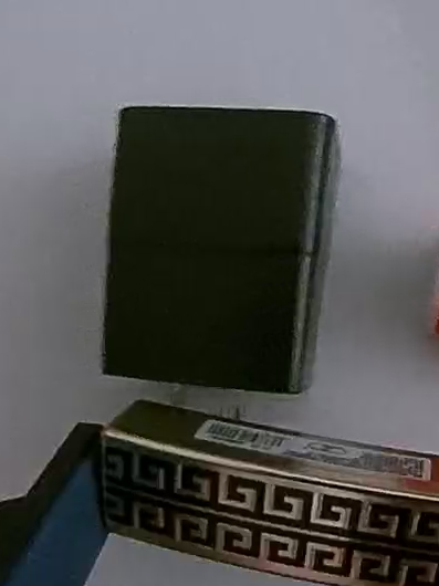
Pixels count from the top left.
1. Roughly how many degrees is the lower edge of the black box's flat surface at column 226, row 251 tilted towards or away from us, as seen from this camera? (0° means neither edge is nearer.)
Towards by 3 deg.
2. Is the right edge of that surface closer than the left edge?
Yes.
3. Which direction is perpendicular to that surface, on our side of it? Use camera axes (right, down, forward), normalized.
(-0.22, 0.01, -0.98)
